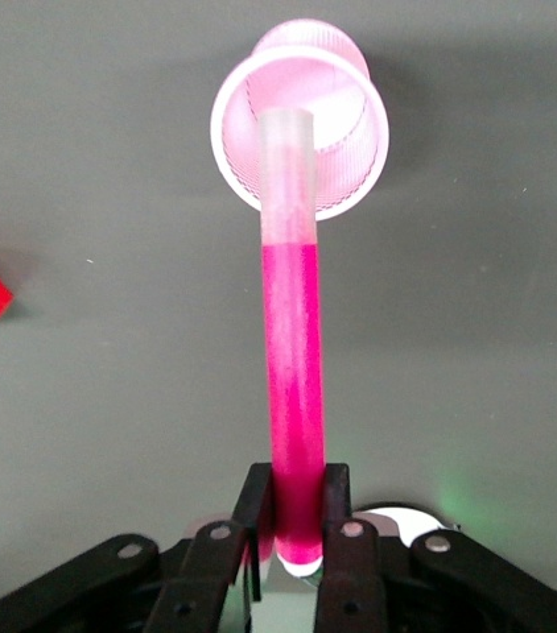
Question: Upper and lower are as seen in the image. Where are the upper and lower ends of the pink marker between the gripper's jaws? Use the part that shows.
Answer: x=284, y=108 and x=303, y=575

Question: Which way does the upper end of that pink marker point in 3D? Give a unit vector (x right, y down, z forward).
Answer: x=-0.04, y=-1.00, z=-0.05

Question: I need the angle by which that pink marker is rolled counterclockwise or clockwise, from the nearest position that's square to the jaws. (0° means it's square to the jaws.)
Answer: CCW by 1 degree.

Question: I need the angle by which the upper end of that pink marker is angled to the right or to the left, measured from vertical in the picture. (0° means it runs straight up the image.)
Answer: Left by 2 degrees.

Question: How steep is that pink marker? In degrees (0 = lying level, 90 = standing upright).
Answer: 35 degrees.

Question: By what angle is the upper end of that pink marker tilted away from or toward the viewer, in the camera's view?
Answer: Toward by 7 degrees.

